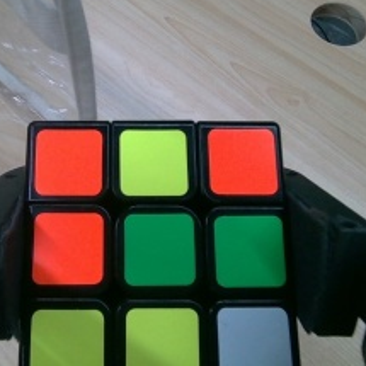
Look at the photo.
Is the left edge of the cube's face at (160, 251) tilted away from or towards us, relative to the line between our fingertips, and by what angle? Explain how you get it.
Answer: Normal (right, down, forward): x=0.17, y=-0.19, z=-0.97
Line between the fingertips: x=0.98, y=0.00, z=0.19
Result: 1° away
